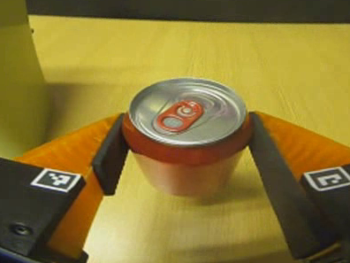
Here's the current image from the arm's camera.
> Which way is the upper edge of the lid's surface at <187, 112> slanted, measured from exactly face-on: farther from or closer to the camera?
Farther.
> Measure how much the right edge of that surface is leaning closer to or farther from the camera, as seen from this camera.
0°.
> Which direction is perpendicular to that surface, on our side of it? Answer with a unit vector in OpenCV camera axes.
[-0.03, -0.60, -0.80]
